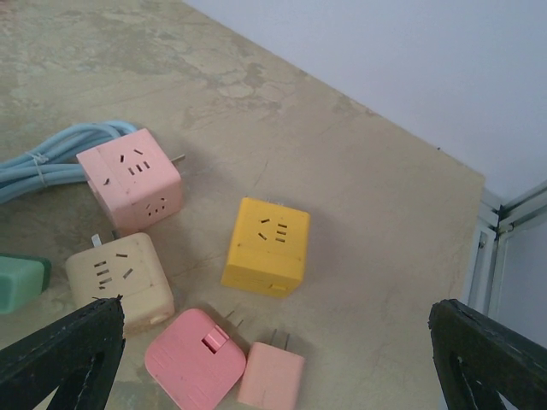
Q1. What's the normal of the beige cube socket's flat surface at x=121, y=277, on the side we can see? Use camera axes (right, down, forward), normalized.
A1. (0.23, -0.47, -0.85)

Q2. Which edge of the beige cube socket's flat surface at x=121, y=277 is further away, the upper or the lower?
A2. Upper.

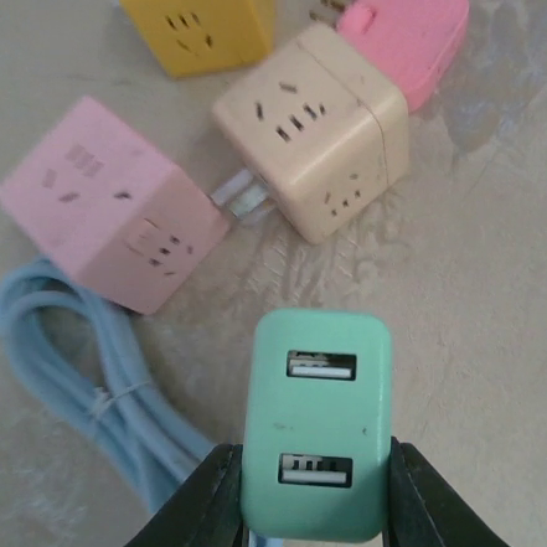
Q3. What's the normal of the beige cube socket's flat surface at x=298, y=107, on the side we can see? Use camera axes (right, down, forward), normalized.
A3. (-0.26, -0.29, -0.92)

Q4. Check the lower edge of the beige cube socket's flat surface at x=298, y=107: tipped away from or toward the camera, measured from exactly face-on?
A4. Toward.

